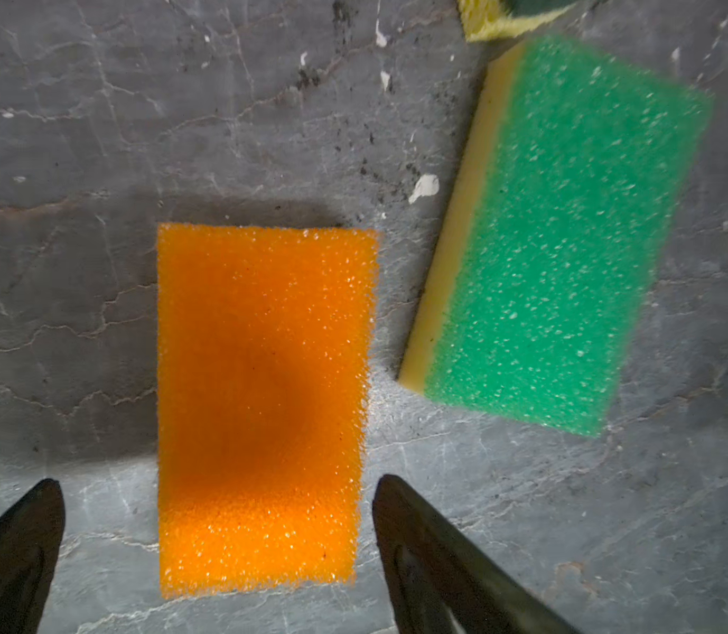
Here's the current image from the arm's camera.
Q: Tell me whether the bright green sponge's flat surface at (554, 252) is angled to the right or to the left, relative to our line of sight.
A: Right.
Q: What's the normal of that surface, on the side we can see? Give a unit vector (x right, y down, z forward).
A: x=0.47, y=0.15, z=-0.87
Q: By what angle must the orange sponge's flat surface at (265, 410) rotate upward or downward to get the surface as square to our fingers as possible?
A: Turn it 19° down.
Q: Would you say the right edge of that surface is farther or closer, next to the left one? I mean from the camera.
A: Farther.
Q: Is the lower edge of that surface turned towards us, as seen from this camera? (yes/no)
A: No.
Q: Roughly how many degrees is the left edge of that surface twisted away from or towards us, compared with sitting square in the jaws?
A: 7° towards.
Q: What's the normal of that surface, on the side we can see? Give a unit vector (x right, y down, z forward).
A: x=0.49, y=0.16, z=-0.86
